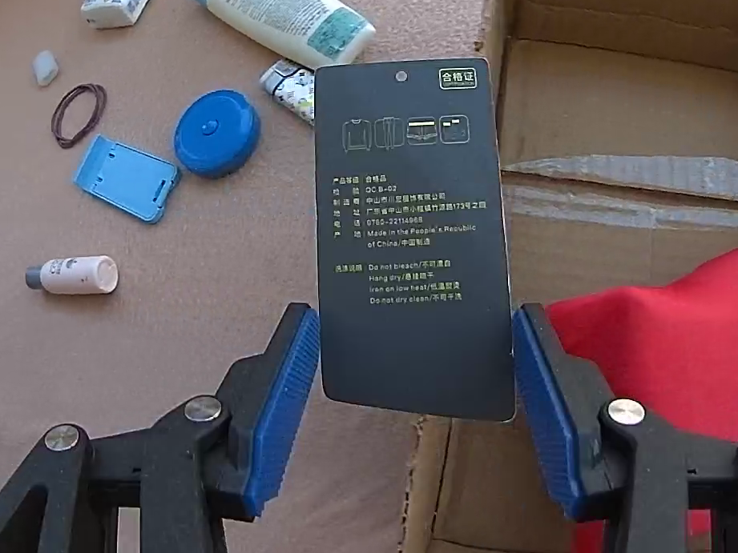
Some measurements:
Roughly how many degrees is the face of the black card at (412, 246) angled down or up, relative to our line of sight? 3 degrees up
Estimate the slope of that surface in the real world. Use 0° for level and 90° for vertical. 13 degrees
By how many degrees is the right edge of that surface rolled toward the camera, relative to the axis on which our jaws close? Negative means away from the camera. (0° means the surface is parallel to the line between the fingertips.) 6
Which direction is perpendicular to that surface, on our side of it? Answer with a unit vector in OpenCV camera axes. x=-0.18, y=0.00, z=-0.98
